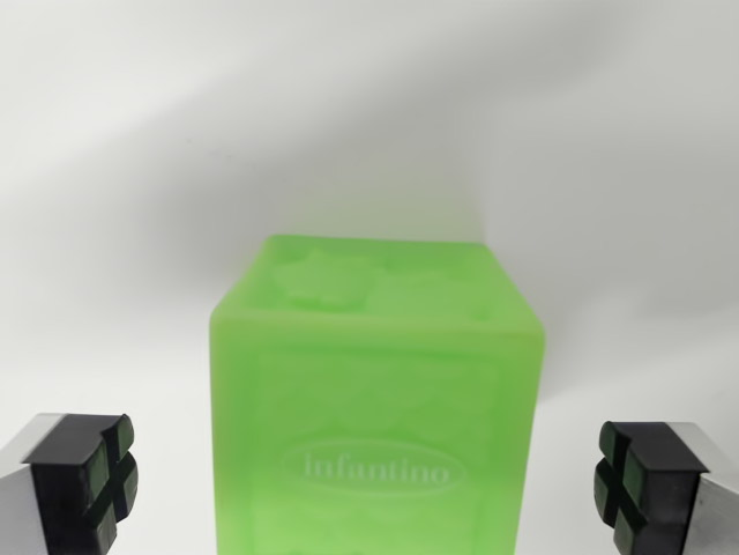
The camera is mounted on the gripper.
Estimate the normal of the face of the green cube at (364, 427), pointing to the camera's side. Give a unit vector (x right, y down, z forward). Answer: x=-0.02, y=0.28, z=-0.96
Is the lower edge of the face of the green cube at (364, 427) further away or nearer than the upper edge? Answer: further away
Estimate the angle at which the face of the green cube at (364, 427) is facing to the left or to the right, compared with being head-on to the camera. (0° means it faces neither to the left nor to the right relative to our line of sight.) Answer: to the left by 2°
